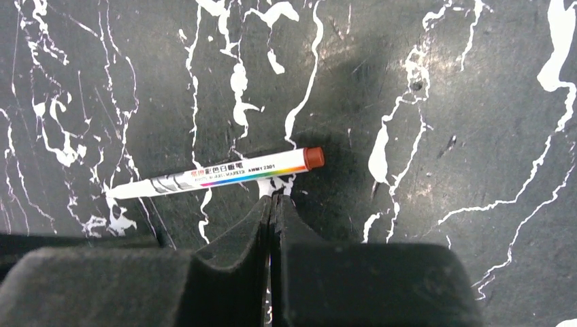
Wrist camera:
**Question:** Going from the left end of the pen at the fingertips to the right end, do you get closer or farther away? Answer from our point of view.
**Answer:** Closer

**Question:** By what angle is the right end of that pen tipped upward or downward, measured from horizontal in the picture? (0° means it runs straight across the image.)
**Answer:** Upward by 11°

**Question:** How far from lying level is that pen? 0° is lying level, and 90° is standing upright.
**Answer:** 2°

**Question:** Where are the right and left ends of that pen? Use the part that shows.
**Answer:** 323,154 and 107,197

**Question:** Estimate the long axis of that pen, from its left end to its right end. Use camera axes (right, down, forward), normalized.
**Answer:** x=0.93, y=-0.18, z=-0.32

